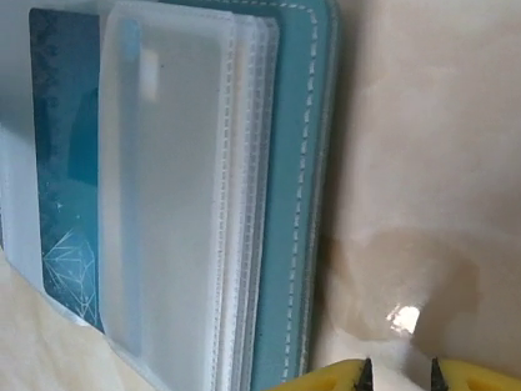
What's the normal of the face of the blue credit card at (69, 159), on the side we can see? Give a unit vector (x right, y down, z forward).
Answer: (-0.75, 0.14, -0.65)
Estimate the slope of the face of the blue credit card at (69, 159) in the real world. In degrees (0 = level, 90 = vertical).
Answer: 1 degree.
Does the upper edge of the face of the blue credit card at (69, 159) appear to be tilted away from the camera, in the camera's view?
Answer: Nope.
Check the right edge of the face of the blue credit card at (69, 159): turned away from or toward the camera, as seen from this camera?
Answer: Toward the camera.
